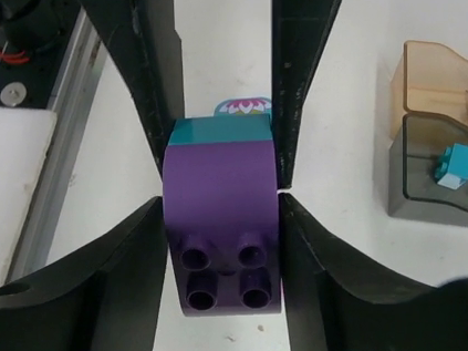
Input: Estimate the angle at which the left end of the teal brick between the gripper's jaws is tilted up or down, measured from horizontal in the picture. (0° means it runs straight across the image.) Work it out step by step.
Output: Ends: left [169, 131]; right [271, 129]
Result: 1° down
